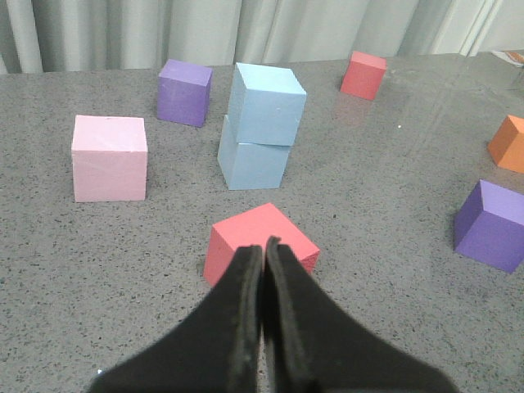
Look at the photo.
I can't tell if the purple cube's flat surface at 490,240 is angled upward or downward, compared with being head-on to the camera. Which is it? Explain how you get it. Normal (right, down, forward): (-0.34, 0.52, -0.78)
Result: down
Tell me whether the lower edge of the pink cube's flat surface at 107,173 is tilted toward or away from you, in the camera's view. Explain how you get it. Normal (right, down, forward): (0.26, 0.65, -0.72)
Result: away
